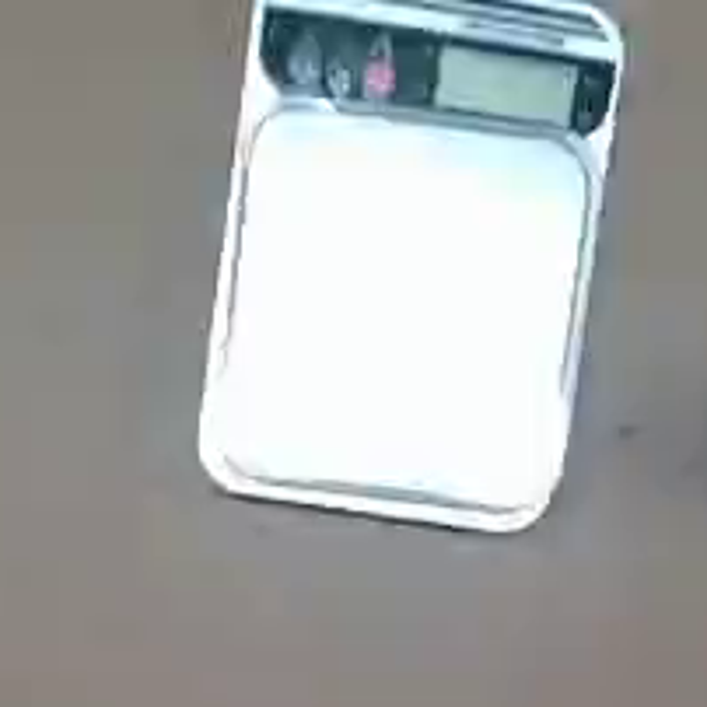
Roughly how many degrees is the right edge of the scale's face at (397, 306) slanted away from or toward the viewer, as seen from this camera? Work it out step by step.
Normal (right, down, forward): (0.01, -0.16, -0.99)
Result: Away by 2 degrees.
